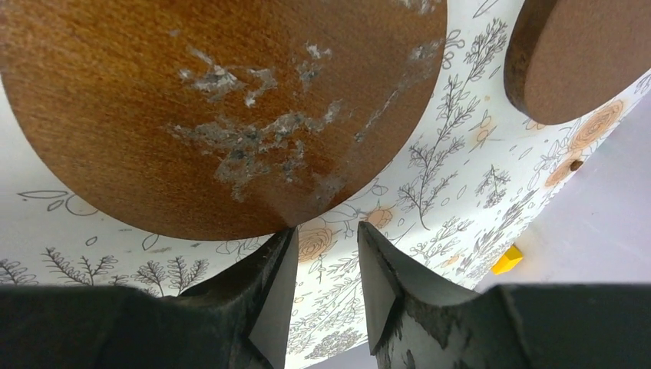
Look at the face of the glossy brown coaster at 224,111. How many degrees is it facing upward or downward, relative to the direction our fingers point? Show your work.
Normal (right, down, forward): (0.41, 0.69, -0.59)
Fingers: (0.01, -0.76, 0.65)
Result: 0 degrees

